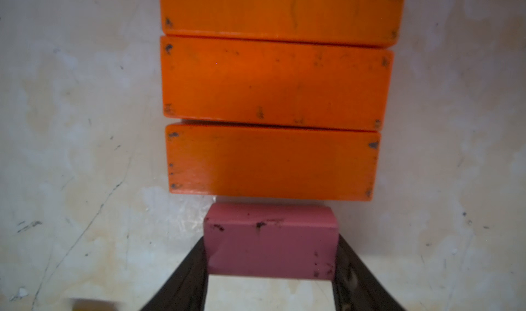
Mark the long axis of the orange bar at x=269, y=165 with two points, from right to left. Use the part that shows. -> x=381, y=168 and x=163, y=162
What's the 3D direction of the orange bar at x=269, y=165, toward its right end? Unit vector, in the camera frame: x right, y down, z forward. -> (1.00, 0.02, -0.02)
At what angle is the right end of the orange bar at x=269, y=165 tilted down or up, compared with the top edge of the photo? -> 2° down.
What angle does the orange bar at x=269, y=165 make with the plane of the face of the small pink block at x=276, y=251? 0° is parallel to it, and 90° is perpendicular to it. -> 0°.
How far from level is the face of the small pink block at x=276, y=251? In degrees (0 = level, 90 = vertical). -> 2°.
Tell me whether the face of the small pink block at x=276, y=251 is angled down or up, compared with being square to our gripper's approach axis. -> Up.
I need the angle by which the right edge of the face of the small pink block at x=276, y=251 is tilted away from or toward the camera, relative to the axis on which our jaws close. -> 1° toward.
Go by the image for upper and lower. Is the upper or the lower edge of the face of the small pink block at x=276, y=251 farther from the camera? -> Lower.
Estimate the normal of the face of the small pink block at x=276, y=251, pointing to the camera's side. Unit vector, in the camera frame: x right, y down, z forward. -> (-0.03, 0.21, -0.98)
